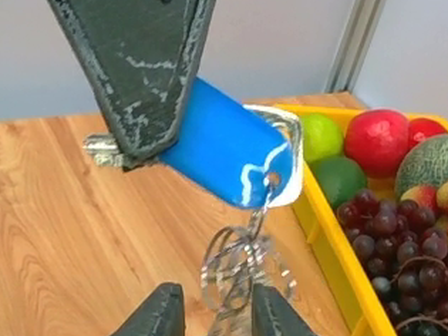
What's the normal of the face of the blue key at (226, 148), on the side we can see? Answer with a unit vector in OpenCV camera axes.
[0.08, -0.06, -0.99]
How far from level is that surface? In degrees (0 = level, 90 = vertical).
52 deg
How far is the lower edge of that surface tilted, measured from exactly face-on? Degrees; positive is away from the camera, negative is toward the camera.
-5
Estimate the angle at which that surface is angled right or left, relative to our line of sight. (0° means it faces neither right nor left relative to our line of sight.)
5 deg right
